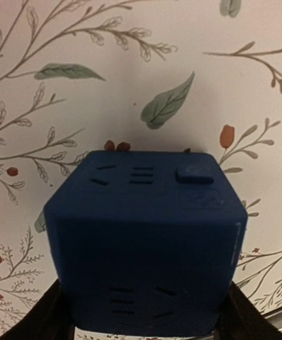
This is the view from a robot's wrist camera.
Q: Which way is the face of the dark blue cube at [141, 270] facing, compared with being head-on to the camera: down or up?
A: Down
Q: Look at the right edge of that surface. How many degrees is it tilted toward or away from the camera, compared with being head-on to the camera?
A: 5° toward
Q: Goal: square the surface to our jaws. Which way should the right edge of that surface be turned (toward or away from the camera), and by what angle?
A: Turn it 3° away from the camera
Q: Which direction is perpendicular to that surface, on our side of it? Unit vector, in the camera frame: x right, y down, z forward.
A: (-0.06, 0.34, -0.94)
